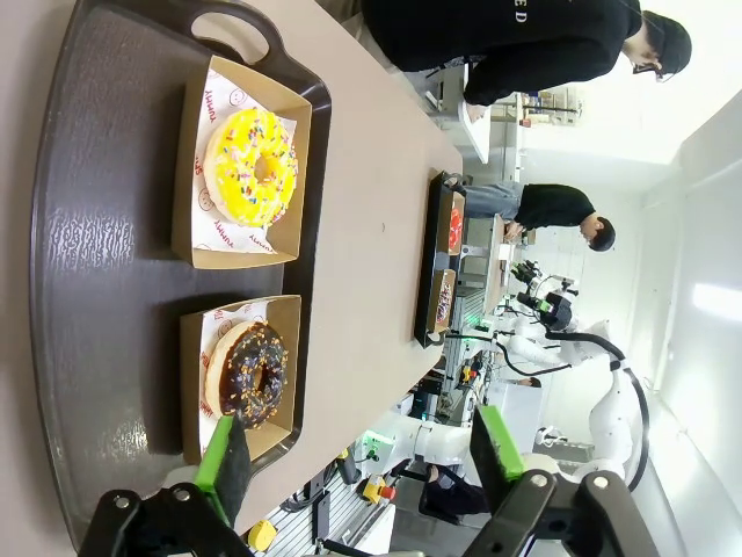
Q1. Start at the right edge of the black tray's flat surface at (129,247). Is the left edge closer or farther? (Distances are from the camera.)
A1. closer

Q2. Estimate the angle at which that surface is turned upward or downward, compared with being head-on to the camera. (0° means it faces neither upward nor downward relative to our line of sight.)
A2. down by 6°

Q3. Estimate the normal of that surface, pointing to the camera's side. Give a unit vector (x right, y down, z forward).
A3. x=0.91, y=0.13, z=-0.40

